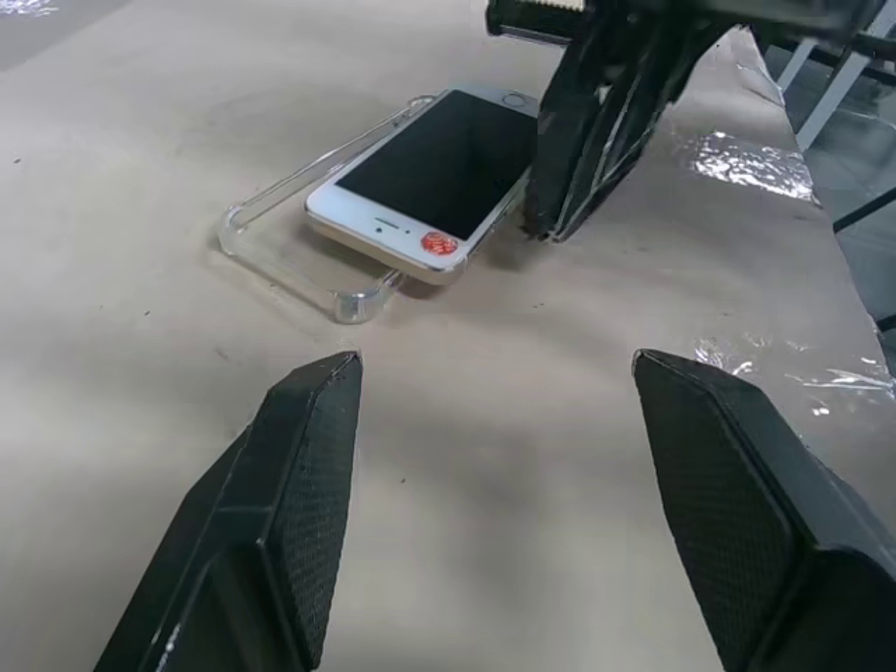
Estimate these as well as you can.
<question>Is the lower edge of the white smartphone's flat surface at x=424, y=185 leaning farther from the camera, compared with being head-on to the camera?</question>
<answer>No.</answer>
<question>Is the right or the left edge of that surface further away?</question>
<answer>Right.</answer>
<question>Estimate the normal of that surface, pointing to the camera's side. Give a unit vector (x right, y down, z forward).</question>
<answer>(0.13, -0.65, -0.75)</answer>
